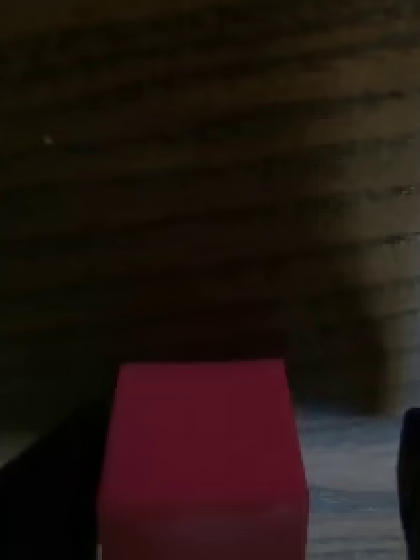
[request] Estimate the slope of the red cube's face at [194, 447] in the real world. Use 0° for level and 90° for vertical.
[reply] 89°
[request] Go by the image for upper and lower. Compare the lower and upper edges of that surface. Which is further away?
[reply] the upper edge
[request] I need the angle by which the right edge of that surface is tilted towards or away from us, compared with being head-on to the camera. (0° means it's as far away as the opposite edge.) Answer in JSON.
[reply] {"direction": "towards", "degrees": 1}
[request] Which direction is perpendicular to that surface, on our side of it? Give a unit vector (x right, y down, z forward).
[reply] (0.01, -0.85, -0.53)
